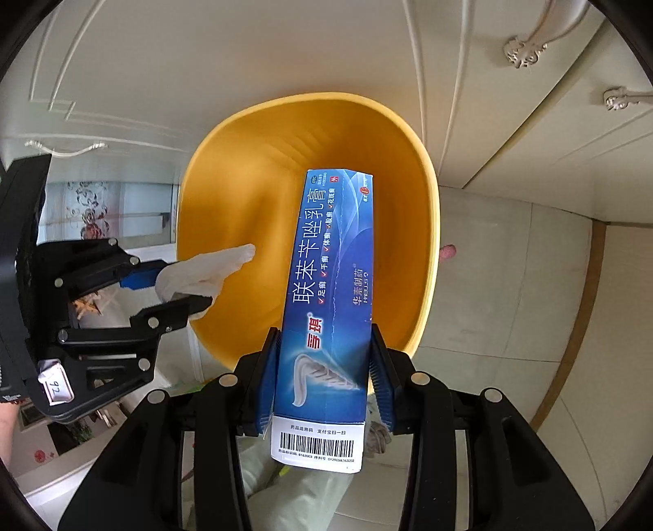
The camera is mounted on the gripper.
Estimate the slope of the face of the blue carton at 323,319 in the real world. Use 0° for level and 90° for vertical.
34 degrees
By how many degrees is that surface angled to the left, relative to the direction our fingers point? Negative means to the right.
3
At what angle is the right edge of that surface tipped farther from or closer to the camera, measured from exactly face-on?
3 degrees closer to the camera
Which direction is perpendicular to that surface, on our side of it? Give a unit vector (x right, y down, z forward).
[-0.04, -0.34, -0.94]
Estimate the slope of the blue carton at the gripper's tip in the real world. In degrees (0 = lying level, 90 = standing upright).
29 degrees
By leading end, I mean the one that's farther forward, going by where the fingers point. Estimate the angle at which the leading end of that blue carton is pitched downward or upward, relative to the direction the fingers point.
57 degrees upward
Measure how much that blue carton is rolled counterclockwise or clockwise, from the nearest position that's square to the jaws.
5 degrees clockwise
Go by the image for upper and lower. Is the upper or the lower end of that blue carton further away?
the upper end
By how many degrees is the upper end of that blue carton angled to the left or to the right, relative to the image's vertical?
5 degrees to the right
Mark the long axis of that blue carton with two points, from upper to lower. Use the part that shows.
339,168 and 314,472
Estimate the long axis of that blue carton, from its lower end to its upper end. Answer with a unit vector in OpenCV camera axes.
[0.08, -0.94, 0.33]
